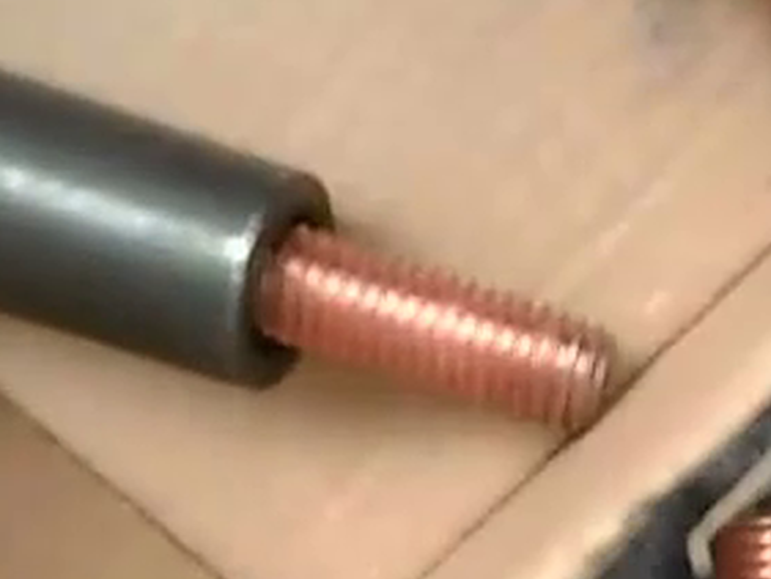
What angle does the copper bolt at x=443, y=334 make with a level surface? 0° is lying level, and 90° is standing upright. 4°
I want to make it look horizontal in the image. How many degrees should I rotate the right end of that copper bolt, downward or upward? turn it upward by 17°
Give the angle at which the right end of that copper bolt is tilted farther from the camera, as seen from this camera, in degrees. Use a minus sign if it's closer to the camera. -11
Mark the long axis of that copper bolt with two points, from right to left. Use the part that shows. x=611, y=386 and x=260, y=277
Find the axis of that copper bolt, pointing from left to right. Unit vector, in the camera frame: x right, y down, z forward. (0.94, 0.27, -0.23)
